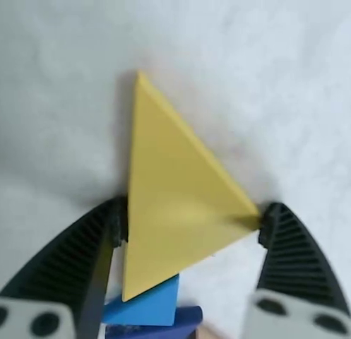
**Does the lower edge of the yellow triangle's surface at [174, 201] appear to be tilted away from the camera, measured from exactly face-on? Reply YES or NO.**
YES

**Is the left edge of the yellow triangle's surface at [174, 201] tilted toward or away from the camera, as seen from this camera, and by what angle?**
Toward by 4 deg.

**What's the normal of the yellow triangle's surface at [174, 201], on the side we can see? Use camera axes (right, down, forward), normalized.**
x=0.06, y=0.43, z=-0.90

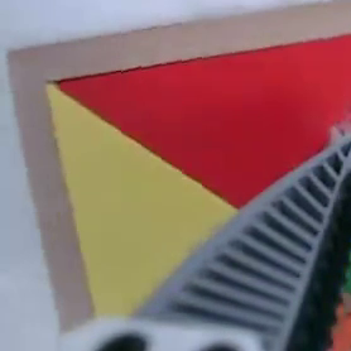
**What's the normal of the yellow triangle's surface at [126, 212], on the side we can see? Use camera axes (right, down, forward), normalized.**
x=-0.34, y=0.26, z=-0.90

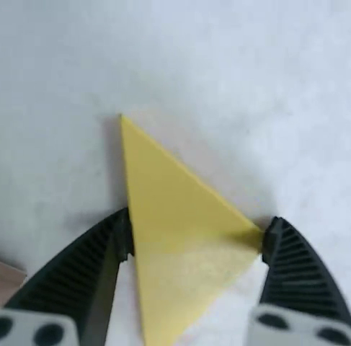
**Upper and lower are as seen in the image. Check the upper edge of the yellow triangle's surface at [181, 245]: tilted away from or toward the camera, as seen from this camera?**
Toward.

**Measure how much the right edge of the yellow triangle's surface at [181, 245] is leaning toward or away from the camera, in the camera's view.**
Away by 4 deg.

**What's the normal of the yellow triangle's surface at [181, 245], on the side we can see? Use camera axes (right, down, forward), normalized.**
x=0.05, y=0.27, z=-0.96

